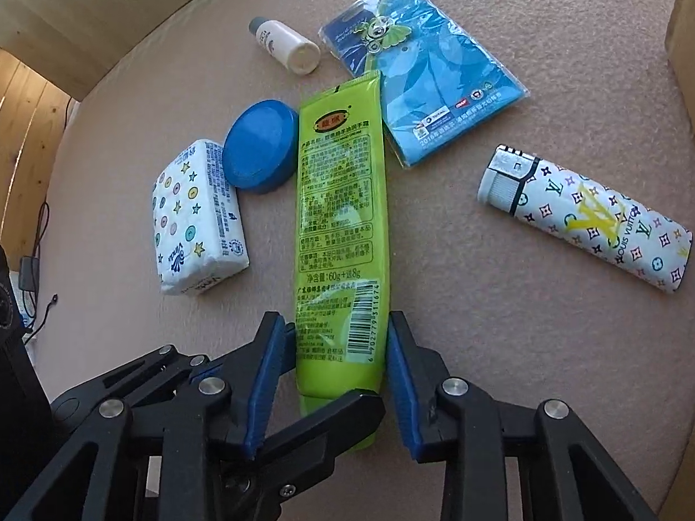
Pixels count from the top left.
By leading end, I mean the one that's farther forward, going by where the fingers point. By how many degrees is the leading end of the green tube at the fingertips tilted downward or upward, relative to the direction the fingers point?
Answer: 59° upward.
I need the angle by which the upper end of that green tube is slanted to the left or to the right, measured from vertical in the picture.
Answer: 0°.
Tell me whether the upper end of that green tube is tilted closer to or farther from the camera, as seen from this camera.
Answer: Farther from the camera.
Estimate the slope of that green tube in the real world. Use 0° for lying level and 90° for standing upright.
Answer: 3°.
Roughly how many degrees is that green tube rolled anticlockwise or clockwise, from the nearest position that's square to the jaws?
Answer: 1° clockwise.
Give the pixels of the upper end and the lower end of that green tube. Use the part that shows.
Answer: 342,69 and 340,414
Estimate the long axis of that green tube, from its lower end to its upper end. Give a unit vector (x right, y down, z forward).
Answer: (0.00, -0.98, 0.19)
